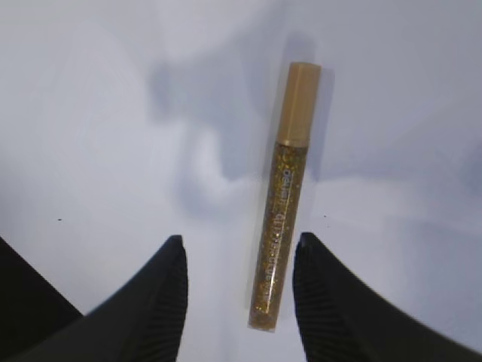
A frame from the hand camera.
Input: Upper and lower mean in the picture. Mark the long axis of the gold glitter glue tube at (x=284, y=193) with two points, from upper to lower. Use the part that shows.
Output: (x=305, y=63) and (x=262, y=330)
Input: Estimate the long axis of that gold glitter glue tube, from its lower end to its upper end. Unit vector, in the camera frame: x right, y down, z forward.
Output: x=0.11, y=-0.92, z=-0.37
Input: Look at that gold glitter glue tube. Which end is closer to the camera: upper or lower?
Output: the upper end
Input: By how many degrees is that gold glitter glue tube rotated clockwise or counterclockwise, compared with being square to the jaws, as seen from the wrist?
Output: clockwise by 6°
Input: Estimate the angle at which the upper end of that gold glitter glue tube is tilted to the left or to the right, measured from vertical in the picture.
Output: to the right by 9°
